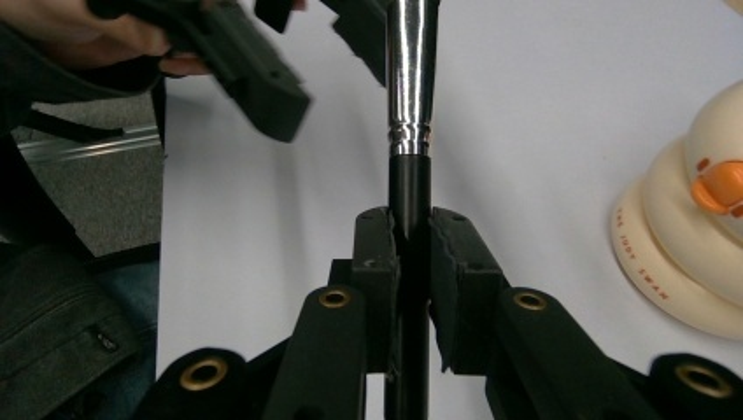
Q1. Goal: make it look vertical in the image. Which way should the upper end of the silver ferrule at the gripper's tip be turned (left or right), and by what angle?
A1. turn it left by 1 degree

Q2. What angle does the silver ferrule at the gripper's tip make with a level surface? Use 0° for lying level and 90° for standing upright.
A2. 36 degrees

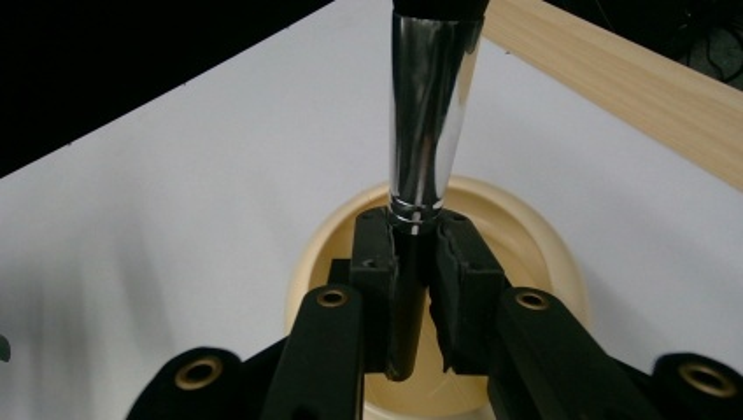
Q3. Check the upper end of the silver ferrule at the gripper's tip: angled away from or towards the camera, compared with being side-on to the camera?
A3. towards

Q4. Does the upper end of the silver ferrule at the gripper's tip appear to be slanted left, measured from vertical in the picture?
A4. nope

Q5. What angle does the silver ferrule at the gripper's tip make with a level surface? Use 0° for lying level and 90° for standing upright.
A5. 69 degrees

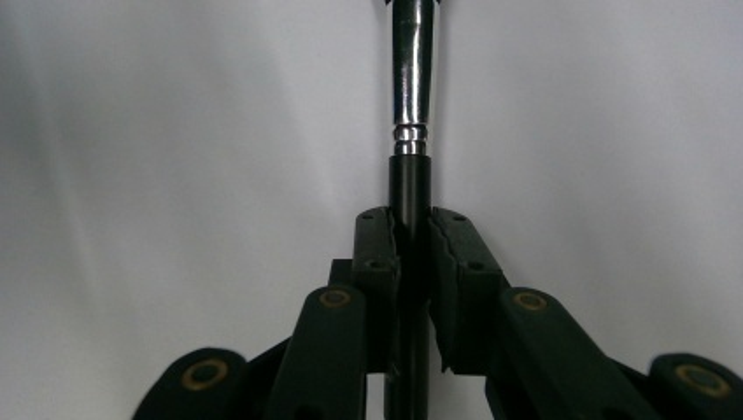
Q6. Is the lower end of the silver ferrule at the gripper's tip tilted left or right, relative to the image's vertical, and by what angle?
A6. left by 3 degrees

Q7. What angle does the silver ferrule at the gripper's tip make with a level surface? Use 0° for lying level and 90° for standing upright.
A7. 5 degrees

